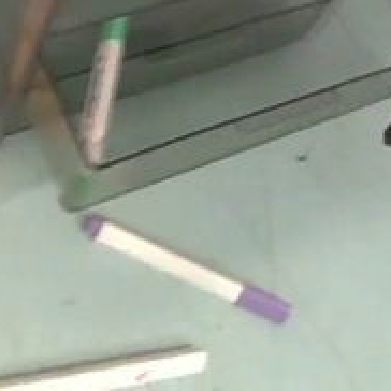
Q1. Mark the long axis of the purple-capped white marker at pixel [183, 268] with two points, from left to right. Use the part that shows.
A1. [81, 221] and [289, 317]

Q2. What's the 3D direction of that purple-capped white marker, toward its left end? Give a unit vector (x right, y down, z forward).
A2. [-0.90, -0.39, -0.20]

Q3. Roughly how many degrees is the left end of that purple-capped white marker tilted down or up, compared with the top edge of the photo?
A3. Up by 25°

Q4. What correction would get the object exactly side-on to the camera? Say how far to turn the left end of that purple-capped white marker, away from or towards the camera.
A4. Turn it away from the camera by 13°

